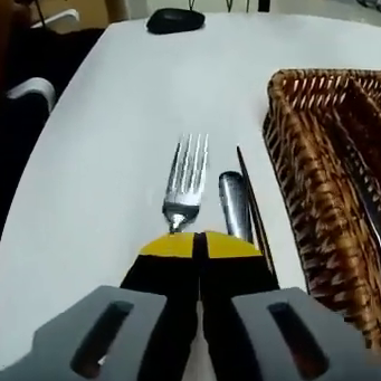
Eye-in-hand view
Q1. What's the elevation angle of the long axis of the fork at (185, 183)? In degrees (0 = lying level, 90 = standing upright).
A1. 4 degrees

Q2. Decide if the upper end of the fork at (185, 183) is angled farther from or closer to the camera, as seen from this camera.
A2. farther from the camera

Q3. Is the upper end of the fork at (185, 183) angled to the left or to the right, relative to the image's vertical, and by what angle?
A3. to the right by 11 degrees

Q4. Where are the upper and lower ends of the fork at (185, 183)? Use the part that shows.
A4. (195, 133) and (176, 234)

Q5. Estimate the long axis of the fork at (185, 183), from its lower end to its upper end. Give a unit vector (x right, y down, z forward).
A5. [0.14, -0.82, 0.55]

